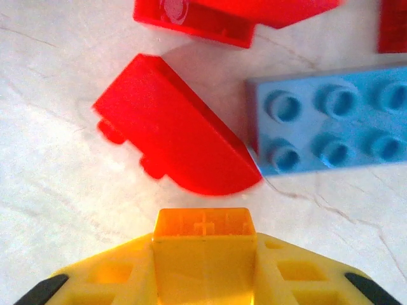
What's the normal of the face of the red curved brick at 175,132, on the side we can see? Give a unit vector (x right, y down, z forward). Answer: x=0.03, y=0.34, z=-0.94
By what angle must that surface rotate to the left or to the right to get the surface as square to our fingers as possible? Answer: Turn it 1° left
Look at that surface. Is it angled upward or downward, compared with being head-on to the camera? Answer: Down
